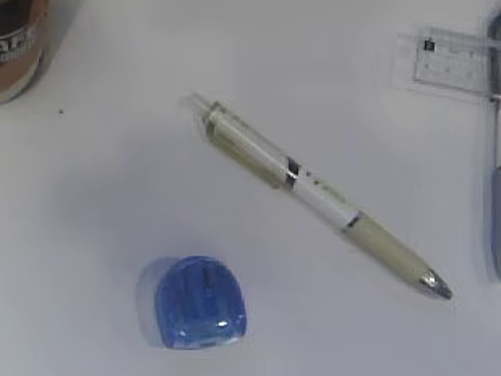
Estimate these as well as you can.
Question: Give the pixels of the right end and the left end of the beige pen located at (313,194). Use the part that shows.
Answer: (451,297) and (187,100)

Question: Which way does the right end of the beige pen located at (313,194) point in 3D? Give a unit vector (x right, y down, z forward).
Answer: (0.78, 0.63, 0.00)

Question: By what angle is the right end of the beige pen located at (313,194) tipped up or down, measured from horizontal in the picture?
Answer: 37° down.

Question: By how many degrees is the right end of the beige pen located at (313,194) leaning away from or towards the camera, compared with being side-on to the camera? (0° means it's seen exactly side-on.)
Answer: 4° away.

